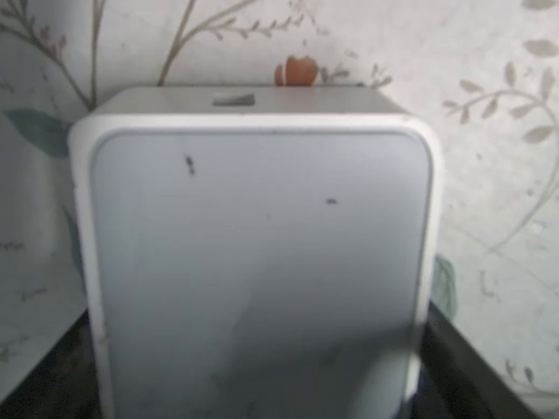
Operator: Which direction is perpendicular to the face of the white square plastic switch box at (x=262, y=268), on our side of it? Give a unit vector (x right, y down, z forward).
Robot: [0.08, 0.51, -0.86]
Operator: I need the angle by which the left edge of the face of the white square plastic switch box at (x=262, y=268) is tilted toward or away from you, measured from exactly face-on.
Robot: 2° toward
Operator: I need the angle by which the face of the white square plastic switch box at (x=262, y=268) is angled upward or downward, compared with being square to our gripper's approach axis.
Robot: 12° up
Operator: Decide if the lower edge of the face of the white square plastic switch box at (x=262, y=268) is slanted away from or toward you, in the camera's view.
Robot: away
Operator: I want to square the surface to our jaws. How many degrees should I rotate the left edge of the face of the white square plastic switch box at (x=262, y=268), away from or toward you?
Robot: turn it 1° away from me
